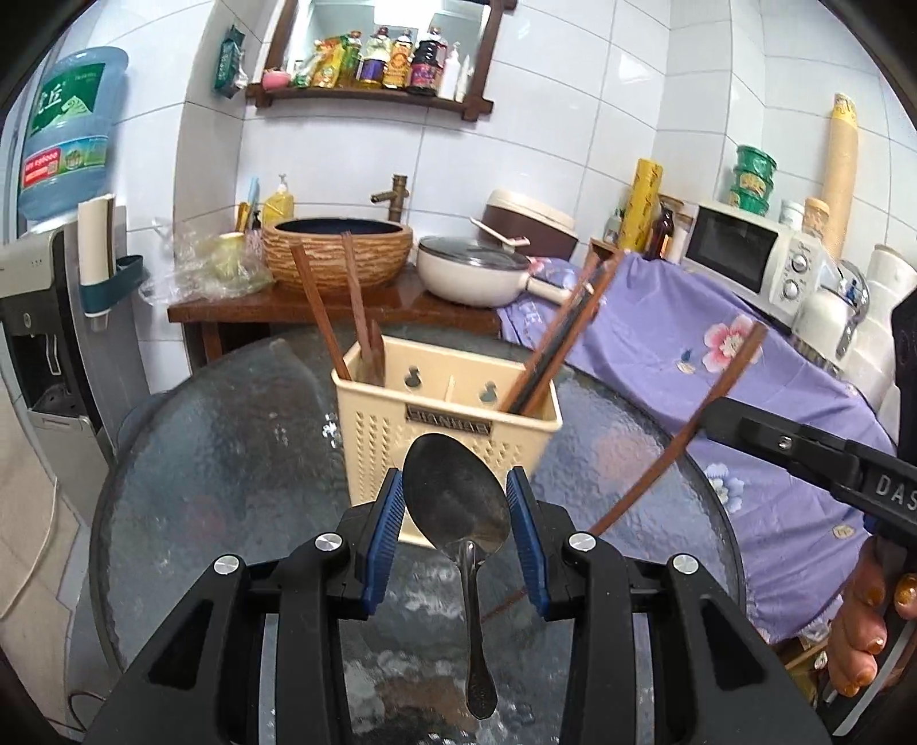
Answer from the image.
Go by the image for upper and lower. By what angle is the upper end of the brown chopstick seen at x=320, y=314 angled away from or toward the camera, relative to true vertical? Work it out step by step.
Ends: upper x=296, y=246; lower x=347, y=382
Axis, lower to upper (right, down, forward): (-0.22, -0.86, -0.47)
Up: (0.17, -0.86, -0.49)
Result: 9 degrees away

